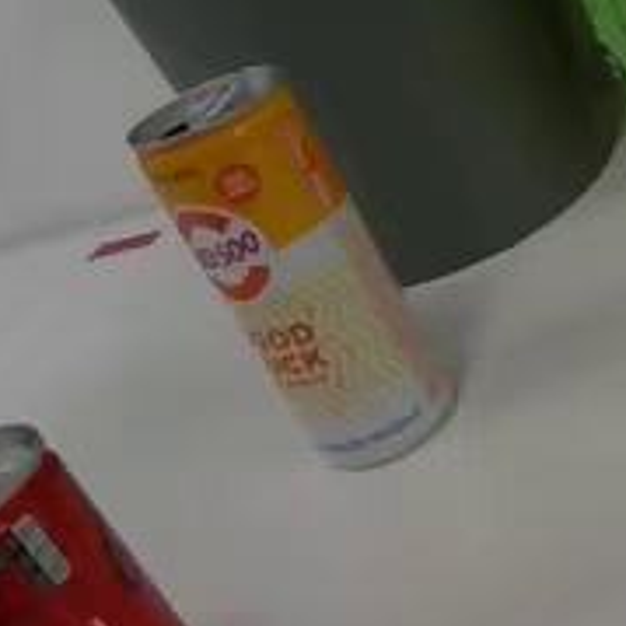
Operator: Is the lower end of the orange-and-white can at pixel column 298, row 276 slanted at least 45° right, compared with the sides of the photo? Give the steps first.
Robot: Ends: lower column 398, row 455; upper column 194, row 88
Result: No.
